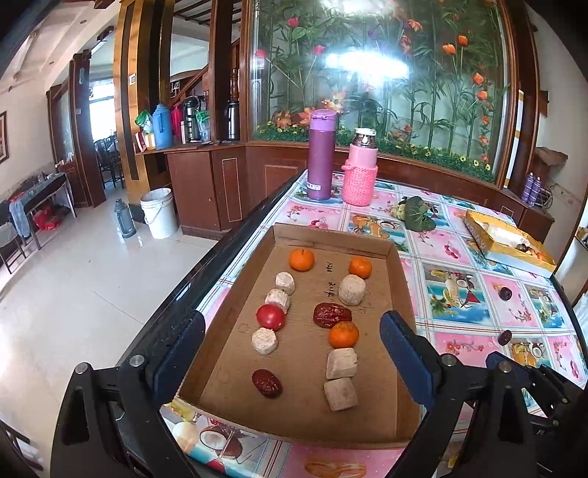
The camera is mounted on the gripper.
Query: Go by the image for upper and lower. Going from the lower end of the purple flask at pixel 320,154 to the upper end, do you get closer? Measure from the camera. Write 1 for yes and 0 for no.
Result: 1
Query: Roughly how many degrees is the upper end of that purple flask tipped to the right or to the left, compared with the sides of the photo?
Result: Right by 3 degrees.
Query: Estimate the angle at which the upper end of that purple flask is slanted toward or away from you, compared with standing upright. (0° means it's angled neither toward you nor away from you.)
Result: 0 degrees.
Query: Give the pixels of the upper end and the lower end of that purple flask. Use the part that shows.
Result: 323,108 and 318,200
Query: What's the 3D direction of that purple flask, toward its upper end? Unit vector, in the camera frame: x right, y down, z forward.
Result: [0.02, -0.84, -0.54]
